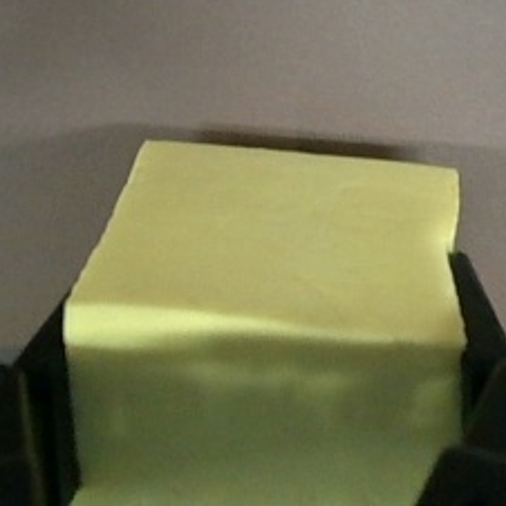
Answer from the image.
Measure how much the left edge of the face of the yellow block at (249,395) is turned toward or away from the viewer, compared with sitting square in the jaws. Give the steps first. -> Normal (right, down, forward): [-0.09, 0.49, -0.87]
Line between the fingertips: [1.00, 0.00, -0.09]
Result: Away by 1°
